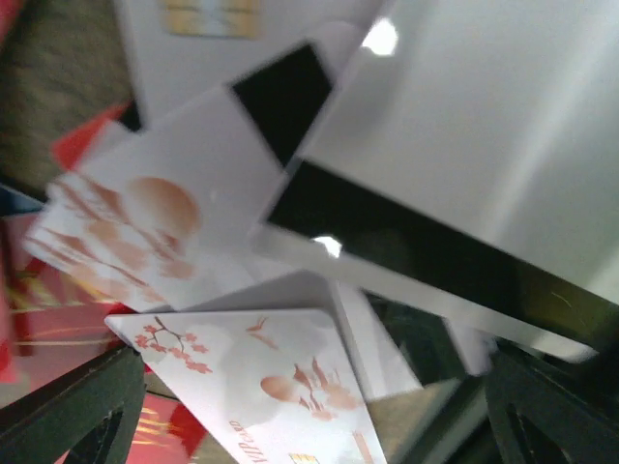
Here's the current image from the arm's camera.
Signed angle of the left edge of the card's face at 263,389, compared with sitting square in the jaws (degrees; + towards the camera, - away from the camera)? -1
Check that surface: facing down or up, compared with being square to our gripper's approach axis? Down.
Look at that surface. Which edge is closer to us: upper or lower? The upper edge.
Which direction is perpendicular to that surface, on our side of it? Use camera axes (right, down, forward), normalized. x=-0.03, y=0.62, z=-0.78
